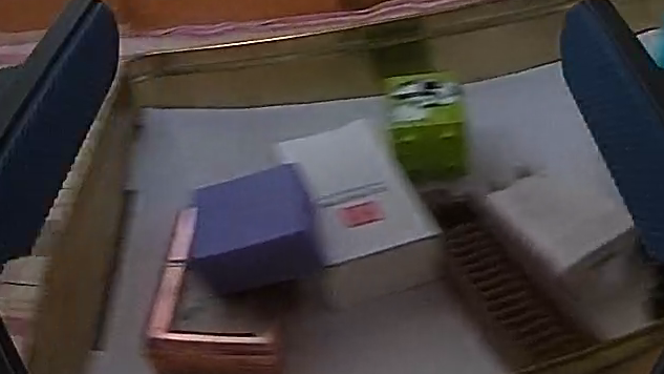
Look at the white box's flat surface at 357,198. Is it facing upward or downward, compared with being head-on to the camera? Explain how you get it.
Normal (right, down, forward): x=-0.14, y=-0.74, z=-0.65
Result: Upward
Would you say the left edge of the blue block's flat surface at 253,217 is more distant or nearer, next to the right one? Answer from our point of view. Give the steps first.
Normal (right, down, forward): x=-0.32, y=-0.69, z=-0.65
Result: More distant
